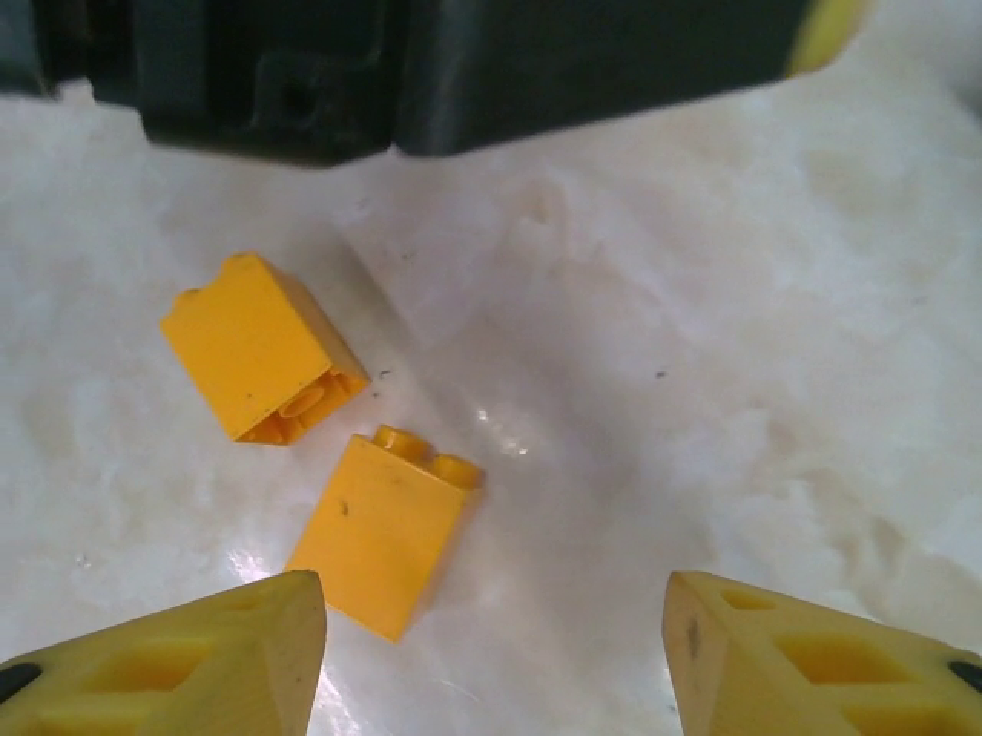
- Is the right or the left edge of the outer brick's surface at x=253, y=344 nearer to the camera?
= right
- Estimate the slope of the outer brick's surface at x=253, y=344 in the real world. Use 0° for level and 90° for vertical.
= 1°
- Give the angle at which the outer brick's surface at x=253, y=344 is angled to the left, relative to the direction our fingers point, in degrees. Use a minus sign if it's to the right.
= 7
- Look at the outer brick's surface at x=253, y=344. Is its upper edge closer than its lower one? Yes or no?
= no
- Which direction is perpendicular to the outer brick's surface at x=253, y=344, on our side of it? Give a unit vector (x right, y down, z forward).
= [-0.10, -0.18, -0.98]
